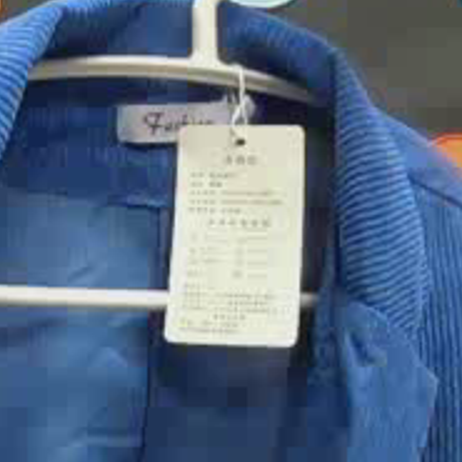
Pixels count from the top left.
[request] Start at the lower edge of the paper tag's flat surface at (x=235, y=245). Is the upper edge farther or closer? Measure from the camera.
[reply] farther
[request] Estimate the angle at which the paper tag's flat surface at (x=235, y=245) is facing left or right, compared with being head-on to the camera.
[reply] left by 5 degrees
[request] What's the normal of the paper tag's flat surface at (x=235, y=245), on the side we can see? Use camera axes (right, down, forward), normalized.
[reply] x=-0.08, y=-0.22, z=-0.97
